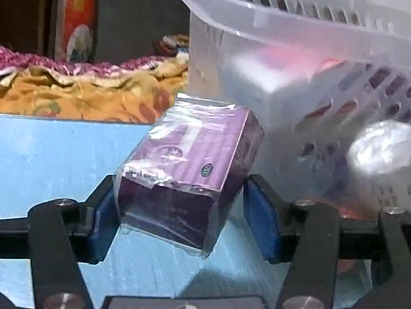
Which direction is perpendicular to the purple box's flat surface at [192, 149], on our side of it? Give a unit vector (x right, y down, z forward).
(0.03, -0.72, -0.69)
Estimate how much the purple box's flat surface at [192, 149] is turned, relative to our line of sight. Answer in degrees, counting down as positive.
-47
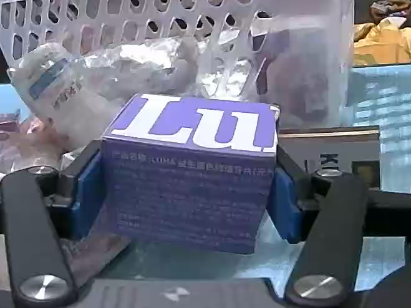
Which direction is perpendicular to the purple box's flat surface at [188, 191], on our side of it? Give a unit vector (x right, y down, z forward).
(-0.13, 0.48, -0.87)
